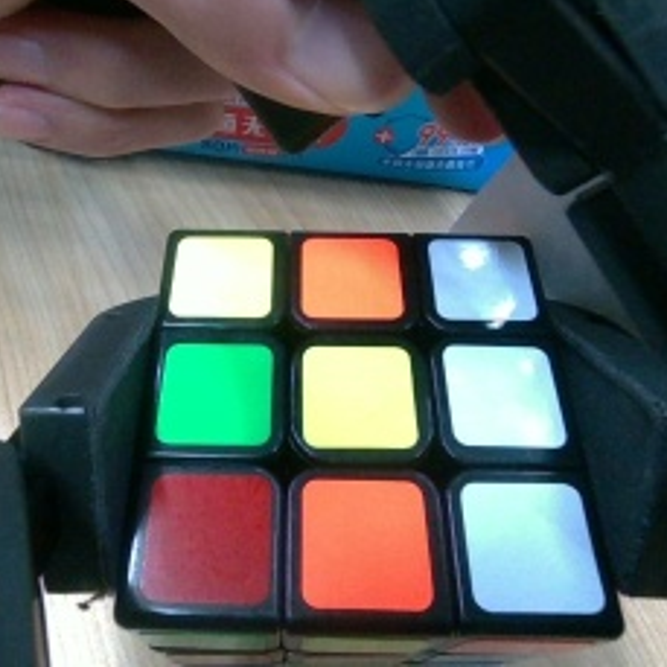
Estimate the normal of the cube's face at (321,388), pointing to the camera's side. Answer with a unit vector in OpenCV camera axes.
(0.08, -0.52, -0.85)
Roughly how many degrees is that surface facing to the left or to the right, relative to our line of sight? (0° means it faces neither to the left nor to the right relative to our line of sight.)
4 degrees right
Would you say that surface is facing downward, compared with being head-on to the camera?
no
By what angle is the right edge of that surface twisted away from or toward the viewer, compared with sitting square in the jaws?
0 degrees
